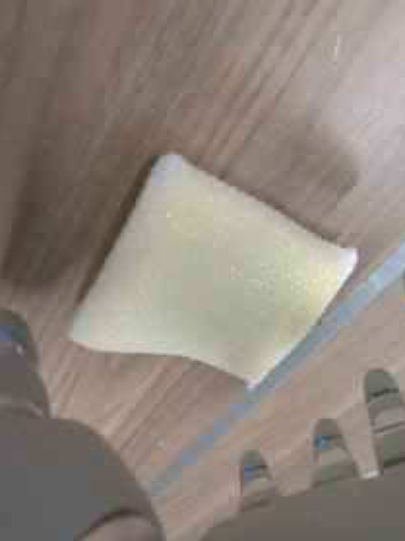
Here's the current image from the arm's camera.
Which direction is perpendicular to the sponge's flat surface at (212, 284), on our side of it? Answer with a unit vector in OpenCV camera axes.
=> (0.32, 0.61, -0.73)
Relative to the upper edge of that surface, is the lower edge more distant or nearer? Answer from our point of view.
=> more distant
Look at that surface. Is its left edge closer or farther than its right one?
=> closer
